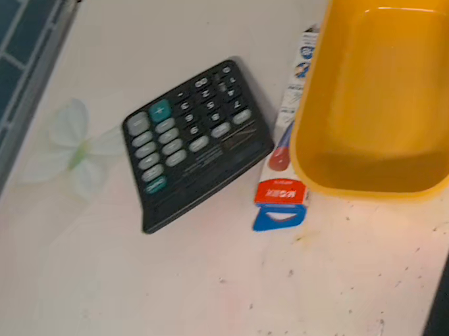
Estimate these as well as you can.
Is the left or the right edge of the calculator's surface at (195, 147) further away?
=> the left edge
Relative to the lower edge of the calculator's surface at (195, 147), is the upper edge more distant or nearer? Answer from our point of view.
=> more distant
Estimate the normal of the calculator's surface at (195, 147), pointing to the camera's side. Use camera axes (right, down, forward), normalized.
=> [-0.42, -0.43, -0.80]
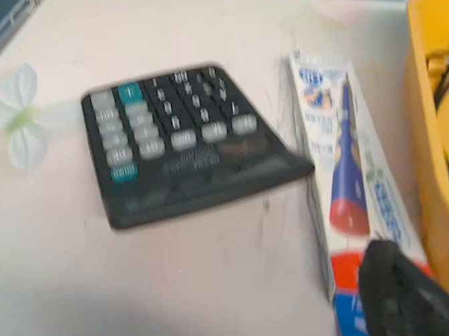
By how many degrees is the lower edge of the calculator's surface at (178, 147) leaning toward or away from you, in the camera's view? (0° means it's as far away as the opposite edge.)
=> 50° toward me
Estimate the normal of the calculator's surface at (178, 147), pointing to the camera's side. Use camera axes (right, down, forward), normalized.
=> [0.00, -0.74, -0.67]
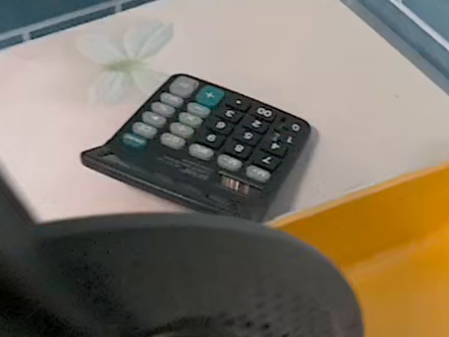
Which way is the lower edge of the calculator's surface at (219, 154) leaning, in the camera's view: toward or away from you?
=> toward me
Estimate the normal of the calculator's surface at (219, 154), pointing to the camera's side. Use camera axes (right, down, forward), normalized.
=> [0.11, -0.77, -0.63]
